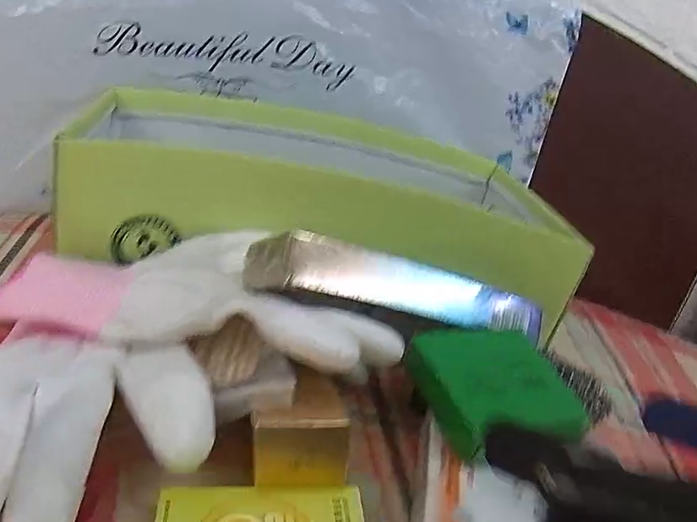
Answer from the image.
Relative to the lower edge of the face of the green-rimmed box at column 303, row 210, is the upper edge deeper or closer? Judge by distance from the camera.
Closer

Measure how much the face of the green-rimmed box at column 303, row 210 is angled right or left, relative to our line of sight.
5° right

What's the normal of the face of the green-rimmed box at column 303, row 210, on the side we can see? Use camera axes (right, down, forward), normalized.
x=0.14, y=0.43, z=-0.89

